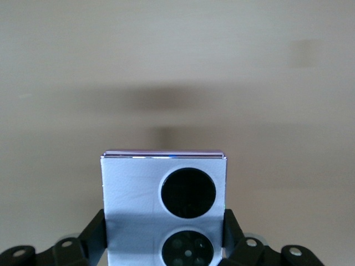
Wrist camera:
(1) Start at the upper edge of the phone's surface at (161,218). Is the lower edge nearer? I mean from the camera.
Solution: No.
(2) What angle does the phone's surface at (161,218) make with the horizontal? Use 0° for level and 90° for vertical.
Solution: 10 degrees.
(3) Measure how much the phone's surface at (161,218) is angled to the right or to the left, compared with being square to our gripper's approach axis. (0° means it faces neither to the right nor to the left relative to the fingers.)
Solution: Left by 3 degrees.
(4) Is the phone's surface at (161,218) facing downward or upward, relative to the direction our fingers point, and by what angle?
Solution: Down by 4 degrees.
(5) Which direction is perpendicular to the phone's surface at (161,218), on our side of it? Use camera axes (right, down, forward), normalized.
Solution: x=-0.05, y=0.15, z=-0.99
